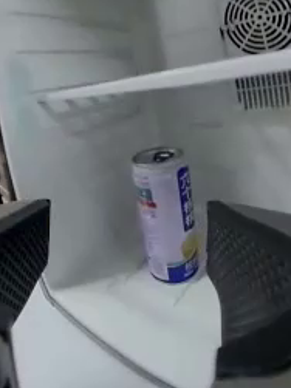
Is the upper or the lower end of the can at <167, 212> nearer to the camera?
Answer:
the upper end
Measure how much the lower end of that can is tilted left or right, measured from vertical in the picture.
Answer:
9° right
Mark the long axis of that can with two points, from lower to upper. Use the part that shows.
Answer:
<178, 283> and <156, 147>
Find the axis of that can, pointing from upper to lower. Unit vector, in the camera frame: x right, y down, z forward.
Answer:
(0.17, 0.89, 0.43)
